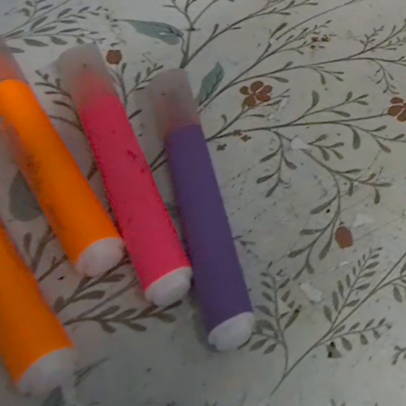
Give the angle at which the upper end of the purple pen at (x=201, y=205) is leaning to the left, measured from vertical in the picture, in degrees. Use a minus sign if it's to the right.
13

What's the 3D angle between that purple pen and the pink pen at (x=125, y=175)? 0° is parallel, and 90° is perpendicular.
7°

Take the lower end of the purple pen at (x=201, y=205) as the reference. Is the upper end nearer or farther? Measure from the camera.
Farther

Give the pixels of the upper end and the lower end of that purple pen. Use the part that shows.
(x=168, y=69) and (x=235, y=348)

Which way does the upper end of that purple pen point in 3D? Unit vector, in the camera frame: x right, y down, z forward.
x=-0.24, y=-0.79, z=0.57

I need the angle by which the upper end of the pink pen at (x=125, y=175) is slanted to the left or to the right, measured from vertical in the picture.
21° left

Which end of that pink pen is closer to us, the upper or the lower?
Lower

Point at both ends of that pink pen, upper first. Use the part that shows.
(x=76, y=47) and (x=174, y=302)

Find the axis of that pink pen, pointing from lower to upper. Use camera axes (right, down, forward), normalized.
x=-0.36, y=-0.76, z=0.54

